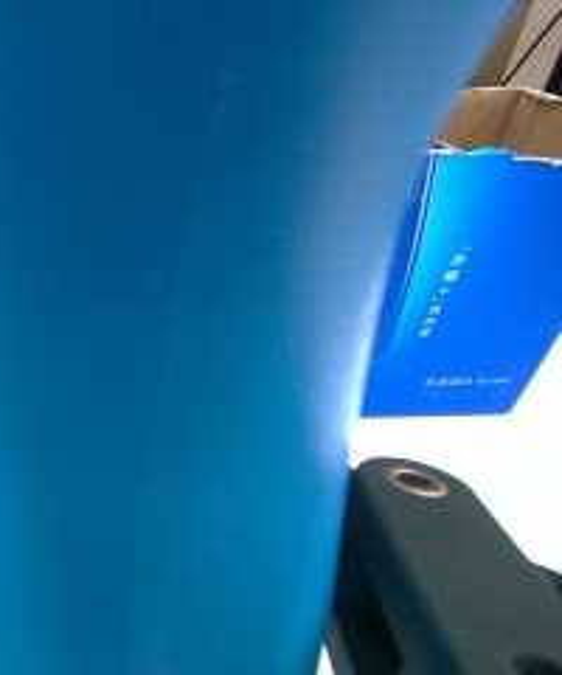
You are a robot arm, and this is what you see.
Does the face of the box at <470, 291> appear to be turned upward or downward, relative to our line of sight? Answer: down
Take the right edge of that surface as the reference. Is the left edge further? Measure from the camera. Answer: nope
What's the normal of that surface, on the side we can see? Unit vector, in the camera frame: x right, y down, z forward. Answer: (0.32, 0.59, -0.74)
